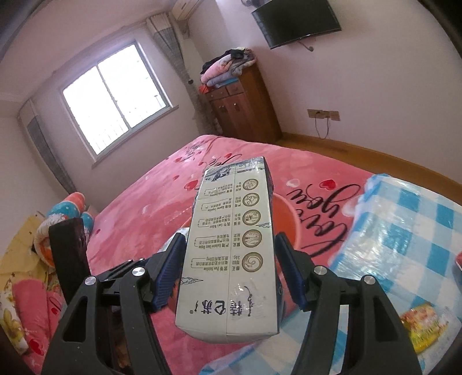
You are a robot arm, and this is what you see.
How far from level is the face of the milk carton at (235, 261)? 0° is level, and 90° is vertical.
11 degrees

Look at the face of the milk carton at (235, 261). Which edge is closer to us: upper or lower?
Lower

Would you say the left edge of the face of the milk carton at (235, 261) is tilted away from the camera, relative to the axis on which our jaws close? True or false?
True

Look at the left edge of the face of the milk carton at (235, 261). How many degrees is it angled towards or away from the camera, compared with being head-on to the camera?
17 degrees away

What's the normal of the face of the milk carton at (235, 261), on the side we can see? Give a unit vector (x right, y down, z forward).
(-0.30, -0.67, -0.68)

